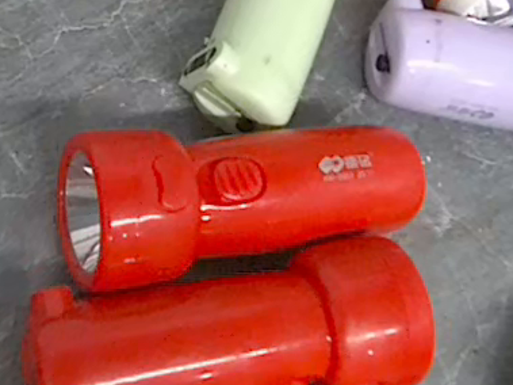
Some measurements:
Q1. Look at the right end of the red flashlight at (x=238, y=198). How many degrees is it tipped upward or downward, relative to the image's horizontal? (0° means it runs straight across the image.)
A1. 9° upward.

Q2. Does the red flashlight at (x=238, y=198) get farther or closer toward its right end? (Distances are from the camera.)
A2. Farther.

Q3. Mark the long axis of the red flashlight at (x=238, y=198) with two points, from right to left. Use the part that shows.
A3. (x=424, y=169) and (x=59, y=225)

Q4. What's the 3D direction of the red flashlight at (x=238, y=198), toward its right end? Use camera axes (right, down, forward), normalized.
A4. [0.84, -0.13, 0.52]

